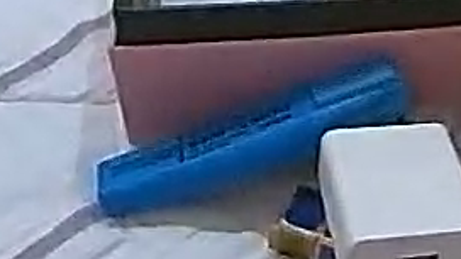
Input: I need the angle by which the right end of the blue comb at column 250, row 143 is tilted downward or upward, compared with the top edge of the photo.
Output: up by 23°
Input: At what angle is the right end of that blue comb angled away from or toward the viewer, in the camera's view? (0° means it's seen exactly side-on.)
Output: toward by 10°
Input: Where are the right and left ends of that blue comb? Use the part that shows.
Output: column 403, row 76 and column 95, row 205
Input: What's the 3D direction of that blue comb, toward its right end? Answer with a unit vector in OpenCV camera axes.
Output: (0.91, -0.39, -0.17)
